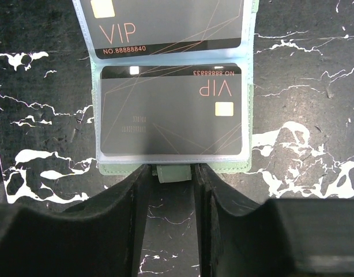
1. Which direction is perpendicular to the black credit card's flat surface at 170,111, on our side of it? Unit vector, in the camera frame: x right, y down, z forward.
[-0.07, 0.09, -0.99]
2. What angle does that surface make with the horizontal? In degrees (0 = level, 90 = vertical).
4°
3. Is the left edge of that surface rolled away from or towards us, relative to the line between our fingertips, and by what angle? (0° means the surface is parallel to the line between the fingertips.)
4° away
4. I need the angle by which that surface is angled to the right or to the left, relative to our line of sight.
6° left
